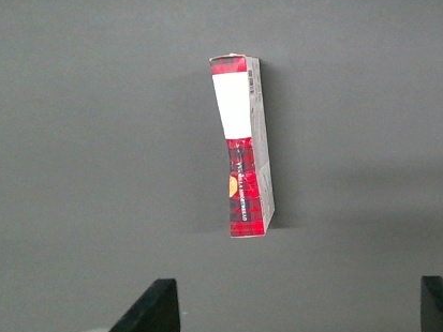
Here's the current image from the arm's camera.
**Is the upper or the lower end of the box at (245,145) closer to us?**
upper

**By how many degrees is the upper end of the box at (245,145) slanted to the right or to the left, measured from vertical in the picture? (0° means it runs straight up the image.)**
left by 7°

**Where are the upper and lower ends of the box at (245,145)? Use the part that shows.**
(233,54) and (256,236)

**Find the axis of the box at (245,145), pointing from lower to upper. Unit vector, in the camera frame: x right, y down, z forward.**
x=-0.14, y=-0.89, z=-0.44

